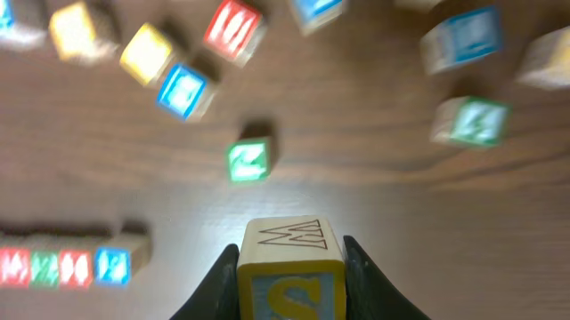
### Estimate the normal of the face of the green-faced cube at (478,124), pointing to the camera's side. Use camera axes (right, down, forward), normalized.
[-0.12, 0.14, -0.98]

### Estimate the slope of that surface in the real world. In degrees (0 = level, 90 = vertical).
1 degree

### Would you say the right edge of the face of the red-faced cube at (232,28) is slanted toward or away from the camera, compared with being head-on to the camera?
Toward

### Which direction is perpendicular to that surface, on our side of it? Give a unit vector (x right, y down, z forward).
[-0.12, 0.19, -0.97]

